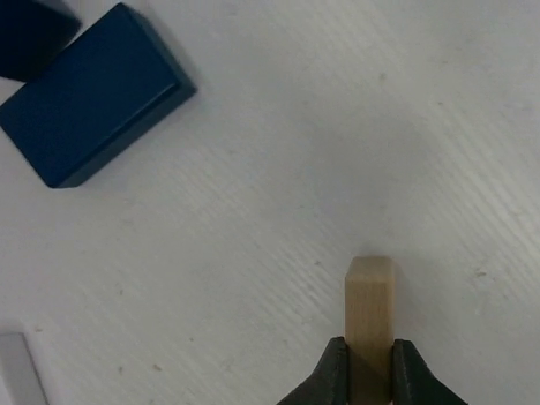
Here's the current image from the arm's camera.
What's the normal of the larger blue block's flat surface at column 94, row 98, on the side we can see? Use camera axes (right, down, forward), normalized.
[-0.29, 0.04, -0.96]
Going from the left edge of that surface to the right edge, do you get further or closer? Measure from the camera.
Closer.
